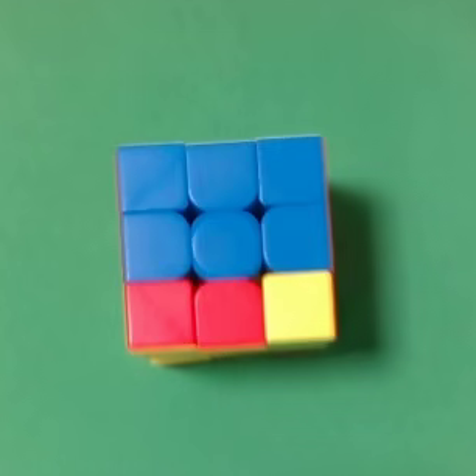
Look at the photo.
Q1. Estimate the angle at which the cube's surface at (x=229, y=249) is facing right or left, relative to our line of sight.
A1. Left by 3 degrees.

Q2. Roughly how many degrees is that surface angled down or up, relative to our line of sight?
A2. Up by 9 degrees.

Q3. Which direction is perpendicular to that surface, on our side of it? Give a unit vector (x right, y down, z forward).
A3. (-0.05, -0.18, -0.98)

